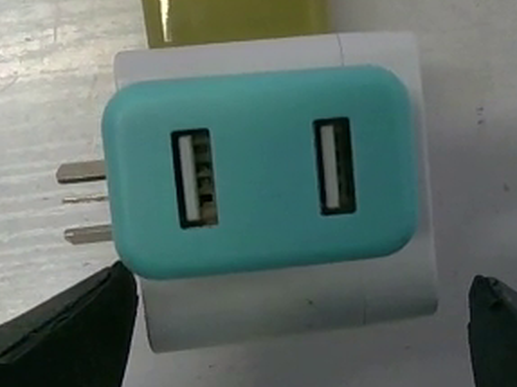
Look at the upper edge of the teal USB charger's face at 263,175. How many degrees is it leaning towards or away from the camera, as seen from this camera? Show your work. Normal (right, down, forward): [0.07, 0.06, -1.00]
Result: towards by 2 degrees
